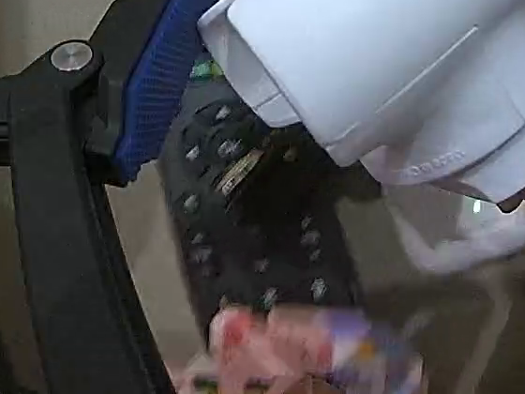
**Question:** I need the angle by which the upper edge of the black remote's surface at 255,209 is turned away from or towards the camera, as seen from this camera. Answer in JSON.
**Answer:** {"direction": "towards", "degrees": 7}

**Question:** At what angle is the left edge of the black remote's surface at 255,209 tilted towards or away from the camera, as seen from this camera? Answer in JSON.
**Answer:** {"direction": "away", "degrees": 3}

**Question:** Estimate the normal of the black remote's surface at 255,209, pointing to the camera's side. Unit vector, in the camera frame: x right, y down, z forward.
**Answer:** [-0.04, 0.10, -0.99]

